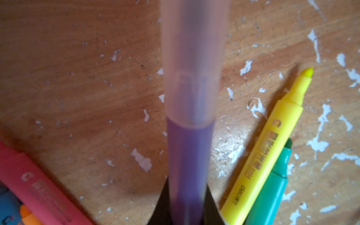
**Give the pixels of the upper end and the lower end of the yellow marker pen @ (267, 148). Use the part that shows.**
(310, 67) and (227, 223)

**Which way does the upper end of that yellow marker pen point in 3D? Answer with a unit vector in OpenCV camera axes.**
[0.43, -0.90, -0.13]

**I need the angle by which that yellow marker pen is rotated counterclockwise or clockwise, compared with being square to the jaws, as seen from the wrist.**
clockwise by 27°

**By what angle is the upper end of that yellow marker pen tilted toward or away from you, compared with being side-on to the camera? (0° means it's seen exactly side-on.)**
toward me by 5°

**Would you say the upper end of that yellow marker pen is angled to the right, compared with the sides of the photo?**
yes

